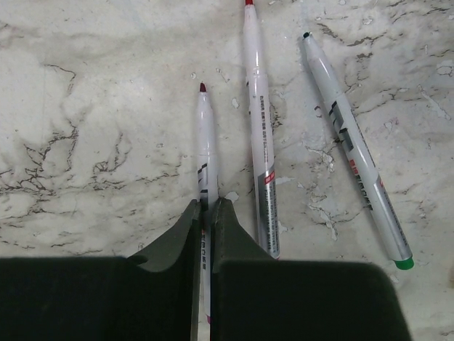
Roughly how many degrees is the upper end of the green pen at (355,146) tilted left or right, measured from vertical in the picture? 24° left
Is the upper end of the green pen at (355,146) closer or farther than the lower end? closer
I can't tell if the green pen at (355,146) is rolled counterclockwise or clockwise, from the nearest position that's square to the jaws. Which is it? counterclockwise
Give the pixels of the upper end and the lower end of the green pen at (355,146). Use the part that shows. (305,33) and (408,269)
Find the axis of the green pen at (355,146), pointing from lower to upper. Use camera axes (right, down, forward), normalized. (-0.47, -0.86, -0.19)
